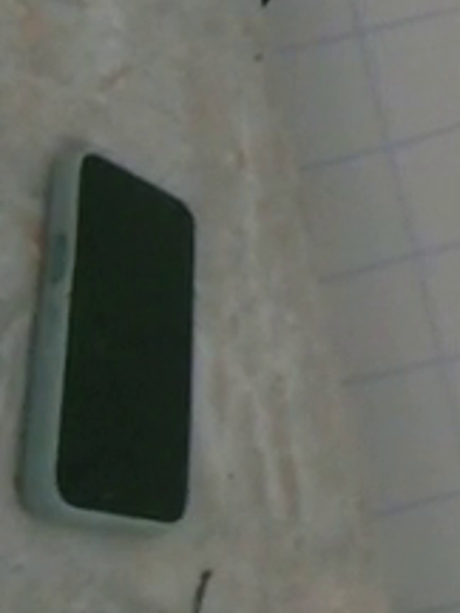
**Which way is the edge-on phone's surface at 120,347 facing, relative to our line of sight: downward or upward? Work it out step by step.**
Normal (right, down, forward): x=0.81, y=-0.24, z=-0.54
Result: up

